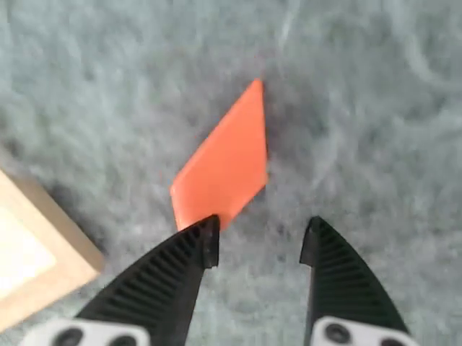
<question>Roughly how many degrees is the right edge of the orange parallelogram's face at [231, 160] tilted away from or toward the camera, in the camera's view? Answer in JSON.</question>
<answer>{"direction": "toward", "degrees": 3}</answer>
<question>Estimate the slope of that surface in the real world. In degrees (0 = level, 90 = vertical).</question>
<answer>1 deg.</answer>
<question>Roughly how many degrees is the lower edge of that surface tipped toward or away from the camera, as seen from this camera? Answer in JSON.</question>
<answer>{"direction": "away", "degrees": 22}</answer>
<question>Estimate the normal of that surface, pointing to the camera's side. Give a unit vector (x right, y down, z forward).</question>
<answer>x=-0.05, y=0.40, z=-0.91</answer>
